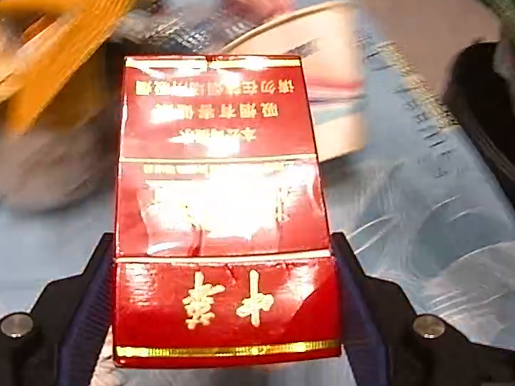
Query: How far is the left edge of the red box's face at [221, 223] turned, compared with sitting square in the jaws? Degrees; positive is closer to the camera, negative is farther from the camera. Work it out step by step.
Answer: Normal (right, down, forward): [0.14, -0.32, -0.94]
Line between the fingertips: [1.00, 0.00, 0.10]
Result: 3
